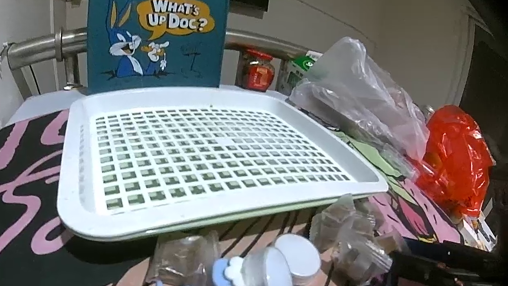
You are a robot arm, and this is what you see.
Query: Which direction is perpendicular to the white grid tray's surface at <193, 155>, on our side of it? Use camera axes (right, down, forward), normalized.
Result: x=0.25, y=-0.88, z=-0.40
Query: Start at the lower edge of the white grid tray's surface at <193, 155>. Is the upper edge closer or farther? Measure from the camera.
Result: farther
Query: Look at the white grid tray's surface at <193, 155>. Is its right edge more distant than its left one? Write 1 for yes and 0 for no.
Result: 1
